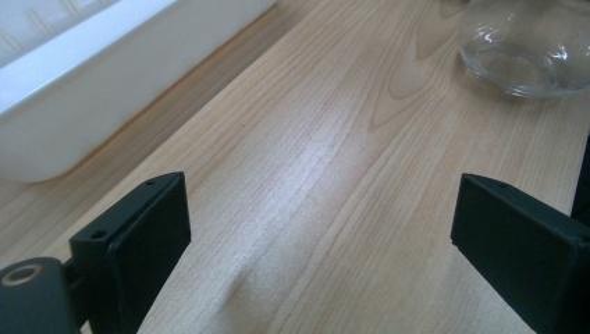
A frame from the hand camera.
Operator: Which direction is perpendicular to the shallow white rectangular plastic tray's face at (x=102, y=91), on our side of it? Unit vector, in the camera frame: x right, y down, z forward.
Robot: [0.83, 0.53, -0.18]
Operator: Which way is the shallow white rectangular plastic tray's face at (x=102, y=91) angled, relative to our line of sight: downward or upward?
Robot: downward
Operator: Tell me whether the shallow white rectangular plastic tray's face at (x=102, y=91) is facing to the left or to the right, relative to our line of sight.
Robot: to the right
